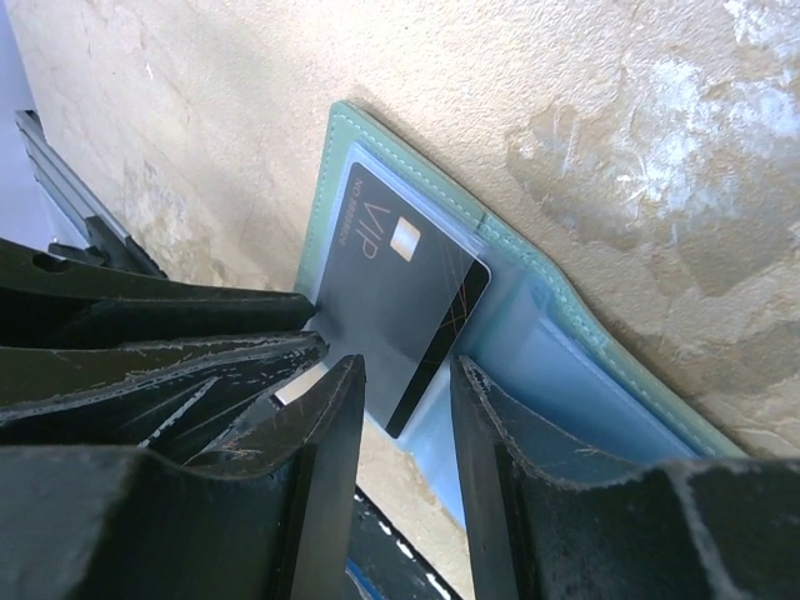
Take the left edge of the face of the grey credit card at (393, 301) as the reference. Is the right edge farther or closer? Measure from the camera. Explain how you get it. Normal (right, down, forward): (-0.69, 0.33, -0.65)
Result: Closer
